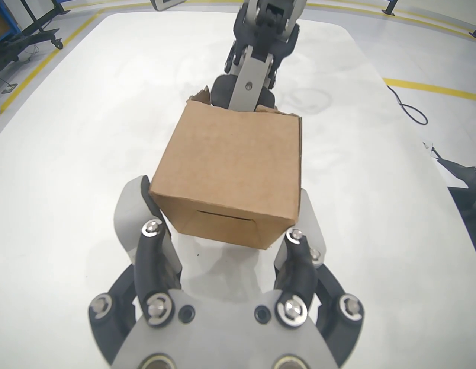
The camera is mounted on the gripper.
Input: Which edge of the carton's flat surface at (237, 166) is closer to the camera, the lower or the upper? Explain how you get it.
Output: Normal (right, down, forward): x=0.09, y=-0.50, z=-0.86
Result: Lower
